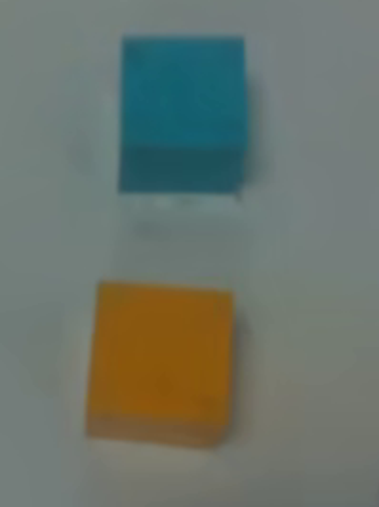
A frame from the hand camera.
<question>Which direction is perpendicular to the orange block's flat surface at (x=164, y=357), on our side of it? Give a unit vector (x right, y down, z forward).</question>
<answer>x=0.09, y=-0.34, z=-0.94</answer>
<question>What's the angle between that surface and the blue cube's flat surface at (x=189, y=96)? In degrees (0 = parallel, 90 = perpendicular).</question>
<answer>3°</answer>
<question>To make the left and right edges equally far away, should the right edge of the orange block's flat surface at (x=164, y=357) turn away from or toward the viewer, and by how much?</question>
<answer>turn it toward the viewer by 4°</answer>
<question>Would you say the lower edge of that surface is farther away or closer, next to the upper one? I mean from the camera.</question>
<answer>closer</answer>
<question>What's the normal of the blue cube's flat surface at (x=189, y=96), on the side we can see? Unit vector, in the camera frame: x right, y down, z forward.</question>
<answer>x=0.11, y=-0.38, z=-0.92</answer>
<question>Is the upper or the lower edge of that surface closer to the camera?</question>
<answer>lower</answer>
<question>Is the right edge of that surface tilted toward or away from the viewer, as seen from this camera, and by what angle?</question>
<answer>away by 7°</answer>
